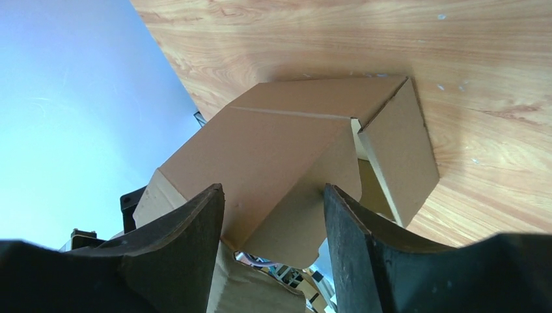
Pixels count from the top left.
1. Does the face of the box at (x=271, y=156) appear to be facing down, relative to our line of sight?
No
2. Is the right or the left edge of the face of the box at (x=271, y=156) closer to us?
Right
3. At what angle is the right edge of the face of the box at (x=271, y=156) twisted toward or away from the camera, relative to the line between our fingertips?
25 degrees toward
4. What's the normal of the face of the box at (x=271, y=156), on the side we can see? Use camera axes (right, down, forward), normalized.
[-0.43, -0.74, -0.52]
